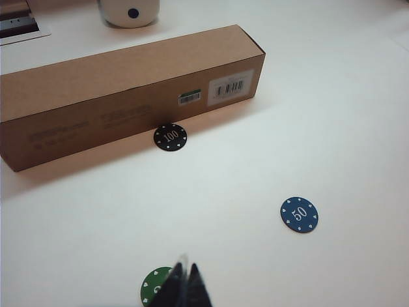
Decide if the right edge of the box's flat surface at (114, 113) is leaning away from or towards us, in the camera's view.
away
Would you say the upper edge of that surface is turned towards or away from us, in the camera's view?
towards
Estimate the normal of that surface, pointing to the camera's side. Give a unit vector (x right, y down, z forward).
x=0.45, y=0.72, z=-0.53
